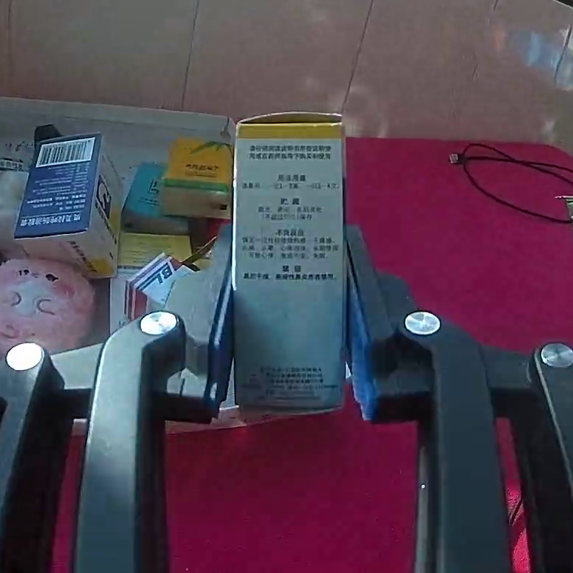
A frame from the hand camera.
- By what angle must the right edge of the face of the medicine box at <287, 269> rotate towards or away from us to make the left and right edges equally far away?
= Turn it 2° away from us
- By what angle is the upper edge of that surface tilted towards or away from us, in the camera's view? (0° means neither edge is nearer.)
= 5° towards us
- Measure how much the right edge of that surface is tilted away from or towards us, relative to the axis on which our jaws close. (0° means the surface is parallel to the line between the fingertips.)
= 3° towards us
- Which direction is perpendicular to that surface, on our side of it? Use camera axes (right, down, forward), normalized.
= [-0.04, 0.12, -0.99]
